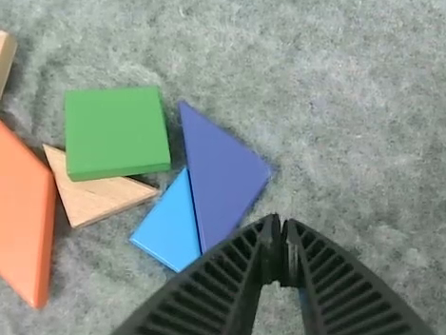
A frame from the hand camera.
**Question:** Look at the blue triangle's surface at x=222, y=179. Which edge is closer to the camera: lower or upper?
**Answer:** lower

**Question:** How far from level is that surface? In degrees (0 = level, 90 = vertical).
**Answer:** 1 deg

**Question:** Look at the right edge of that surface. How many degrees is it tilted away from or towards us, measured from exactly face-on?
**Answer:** 0 deg

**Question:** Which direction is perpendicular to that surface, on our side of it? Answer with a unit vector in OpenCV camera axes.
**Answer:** x=0.00, y=-0.23, z=-0.97

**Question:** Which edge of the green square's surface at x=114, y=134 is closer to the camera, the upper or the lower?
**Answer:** lower

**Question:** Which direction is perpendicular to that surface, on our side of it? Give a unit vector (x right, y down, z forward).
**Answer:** x=0.02, y=-0.34, z=-0.94

